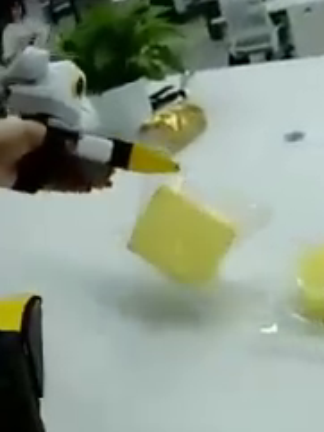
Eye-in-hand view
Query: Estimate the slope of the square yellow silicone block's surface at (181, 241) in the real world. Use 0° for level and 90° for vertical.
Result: 65°
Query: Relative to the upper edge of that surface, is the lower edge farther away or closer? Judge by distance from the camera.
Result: Farther away
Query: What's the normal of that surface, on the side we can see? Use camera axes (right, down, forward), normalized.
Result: x=-0.16, y=0.14, z=-0.98
